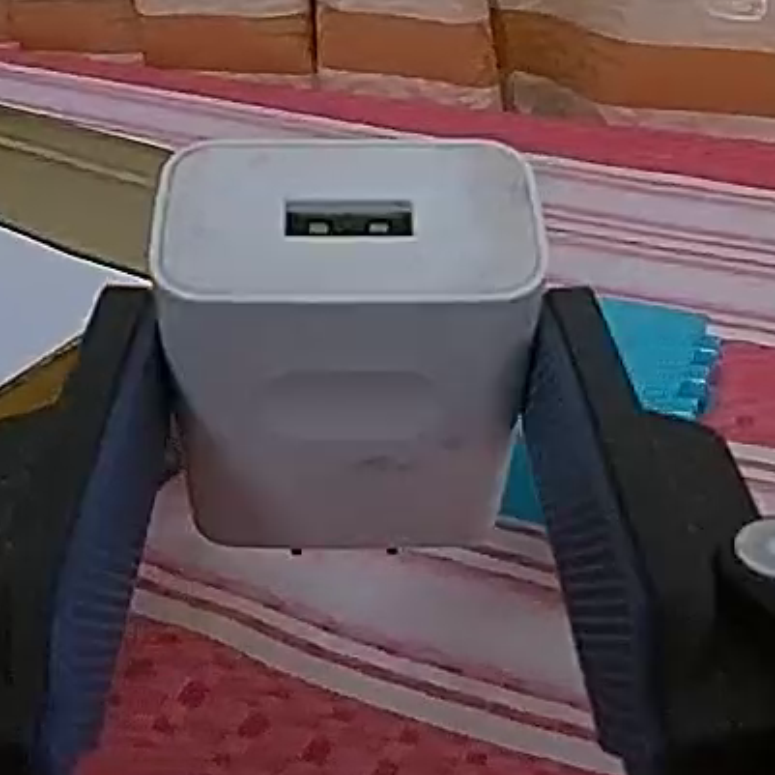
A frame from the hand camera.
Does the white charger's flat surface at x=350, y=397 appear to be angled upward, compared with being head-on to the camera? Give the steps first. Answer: Normal (right, down, forward): (0.02, 0.65, -0.76)
Result: nope
